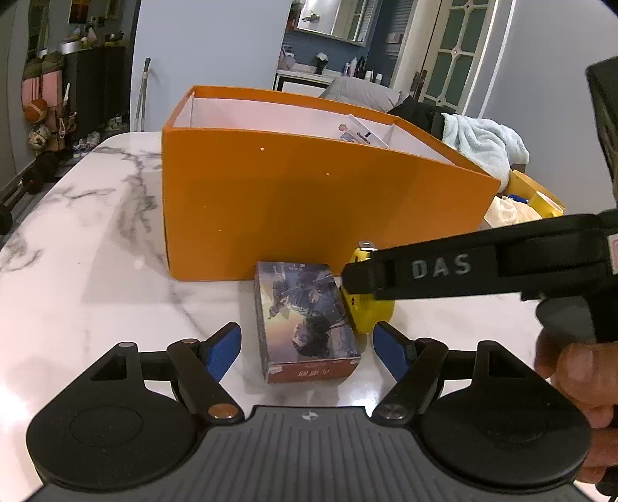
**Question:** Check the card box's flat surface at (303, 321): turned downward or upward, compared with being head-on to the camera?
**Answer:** Up.

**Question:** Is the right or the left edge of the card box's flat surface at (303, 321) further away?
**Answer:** Right.

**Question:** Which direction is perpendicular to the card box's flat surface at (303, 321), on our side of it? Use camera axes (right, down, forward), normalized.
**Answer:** [0.22, -0.77, -0.60]

